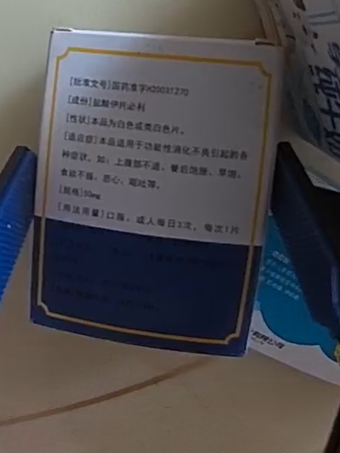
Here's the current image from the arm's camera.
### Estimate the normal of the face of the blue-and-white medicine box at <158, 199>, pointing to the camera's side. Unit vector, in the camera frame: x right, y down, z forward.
x=-0.15, y=0.24, z=-0.96

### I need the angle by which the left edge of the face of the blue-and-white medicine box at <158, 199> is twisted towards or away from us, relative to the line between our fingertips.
11° away

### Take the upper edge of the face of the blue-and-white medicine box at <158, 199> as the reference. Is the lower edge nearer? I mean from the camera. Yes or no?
no

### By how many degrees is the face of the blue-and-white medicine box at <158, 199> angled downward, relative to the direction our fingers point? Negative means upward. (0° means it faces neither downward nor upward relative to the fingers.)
-24

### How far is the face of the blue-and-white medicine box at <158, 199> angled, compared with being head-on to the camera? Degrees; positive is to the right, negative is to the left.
-10

